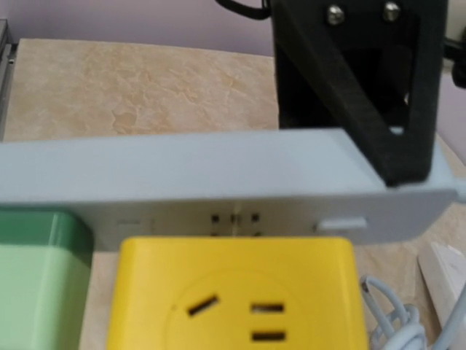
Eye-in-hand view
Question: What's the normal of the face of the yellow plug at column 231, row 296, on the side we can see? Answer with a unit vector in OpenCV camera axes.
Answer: [0.01, -0.55, -0.83]

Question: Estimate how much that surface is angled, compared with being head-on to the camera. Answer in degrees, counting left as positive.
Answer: 0

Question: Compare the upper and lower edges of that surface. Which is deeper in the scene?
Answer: the upper edge

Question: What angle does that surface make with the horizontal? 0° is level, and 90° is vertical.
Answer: 20 degrees

